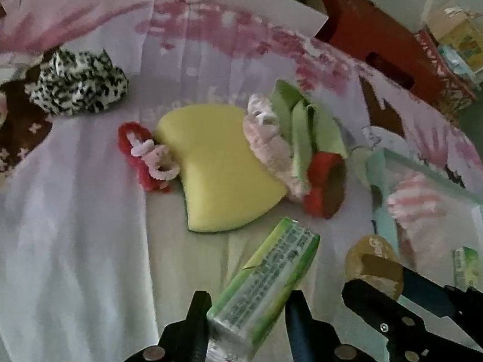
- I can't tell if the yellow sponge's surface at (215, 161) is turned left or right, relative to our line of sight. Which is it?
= Right
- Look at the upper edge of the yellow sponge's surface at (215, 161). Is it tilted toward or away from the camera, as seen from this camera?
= Away
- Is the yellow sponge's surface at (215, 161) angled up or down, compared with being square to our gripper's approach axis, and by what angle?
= 33 degrees up
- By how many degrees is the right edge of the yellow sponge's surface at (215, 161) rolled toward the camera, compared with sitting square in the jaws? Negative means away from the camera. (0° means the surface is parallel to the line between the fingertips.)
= -19
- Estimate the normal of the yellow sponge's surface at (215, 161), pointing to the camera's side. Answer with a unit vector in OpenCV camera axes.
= (0.32, -0.41, -0.85)
